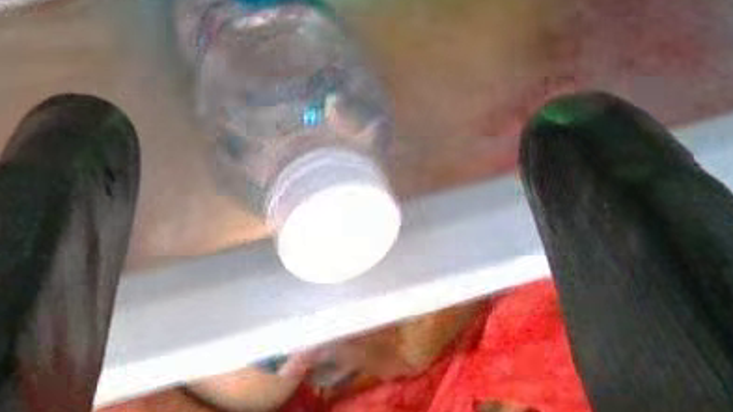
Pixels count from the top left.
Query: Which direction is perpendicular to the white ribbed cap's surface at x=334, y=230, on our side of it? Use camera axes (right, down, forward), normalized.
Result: (0.29, 0.50, -0.81)
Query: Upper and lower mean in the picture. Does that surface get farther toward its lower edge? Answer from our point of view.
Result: yes
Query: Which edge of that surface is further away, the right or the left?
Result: right
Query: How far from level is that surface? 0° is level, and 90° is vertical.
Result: 83°
